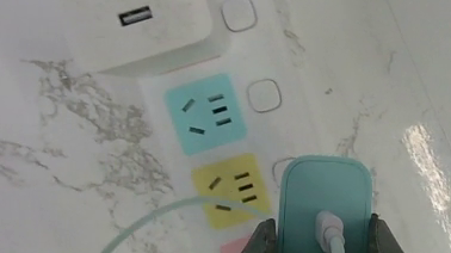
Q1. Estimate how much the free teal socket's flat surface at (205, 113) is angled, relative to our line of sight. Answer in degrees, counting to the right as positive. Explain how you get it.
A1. Normal (right, down, forward): (-0.14, 0.05, -0.99)
Result: -10

